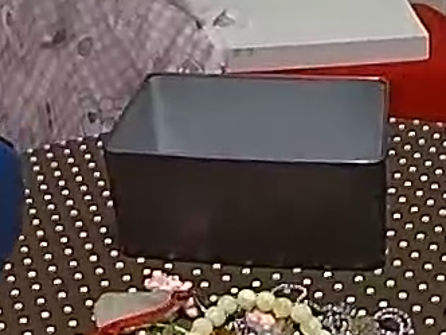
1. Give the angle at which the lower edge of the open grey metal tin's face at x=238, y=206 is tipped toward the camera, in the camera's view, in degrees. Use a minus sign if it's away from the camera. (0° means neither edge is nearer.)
-36
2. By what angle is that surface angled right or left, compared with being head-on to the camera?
13 degrees left
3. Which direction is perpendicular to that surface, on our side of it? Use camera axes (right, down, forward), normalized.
(-0.19, 0.54, -0.82)
